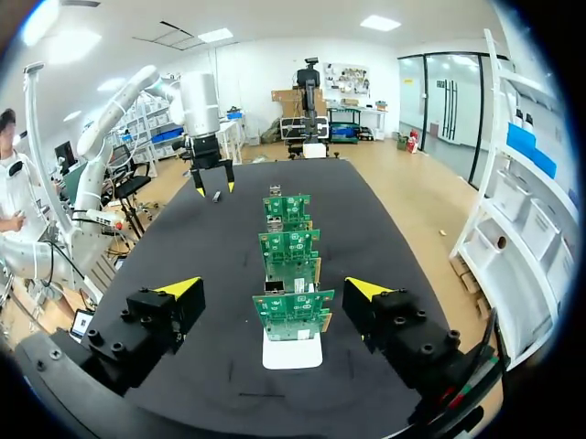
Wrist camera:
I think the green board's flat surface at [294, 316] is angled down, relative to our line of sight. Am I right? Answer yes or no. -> yes
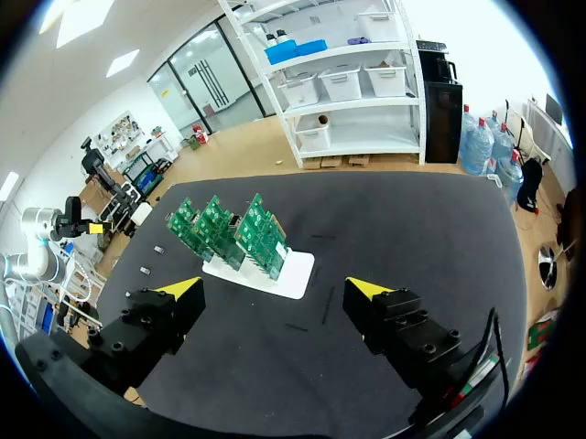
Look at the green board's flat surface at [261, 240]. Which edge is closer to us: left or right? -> the left edge
